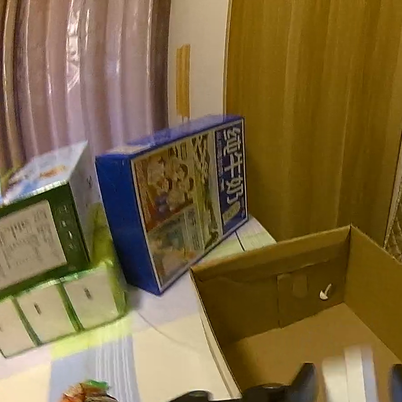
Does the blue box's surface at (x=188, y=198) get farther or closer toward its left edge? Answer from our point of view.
Closer

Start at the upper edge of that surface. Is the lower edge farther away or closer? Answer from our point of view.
Farther away

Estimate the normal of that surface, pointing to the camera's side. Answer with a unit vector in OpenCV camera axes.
x=0.76, y=0.13, z=-0.64

